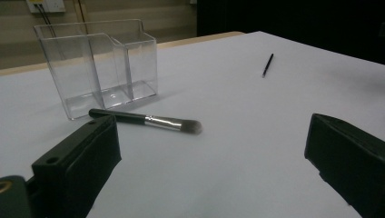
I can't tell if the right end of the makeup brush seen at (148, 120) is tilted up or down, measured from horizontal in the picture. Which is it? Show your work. Ends: right (201, 128); left (89, 110)
Result: Down.
